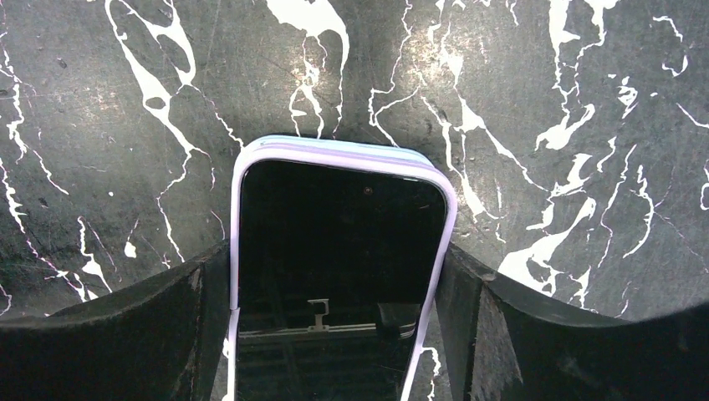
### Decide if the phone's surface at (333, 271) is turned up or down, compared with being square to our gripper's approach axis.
up

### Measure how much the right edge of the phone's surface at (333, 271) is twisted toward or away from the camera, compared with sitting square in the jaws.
1° away

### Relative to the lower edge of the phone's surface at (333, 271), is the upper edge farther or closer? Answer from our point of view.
closer

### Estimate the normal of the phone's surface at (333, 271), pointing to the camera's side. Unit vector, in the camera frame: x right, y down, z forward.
(0.03, 0.34, -0.94)

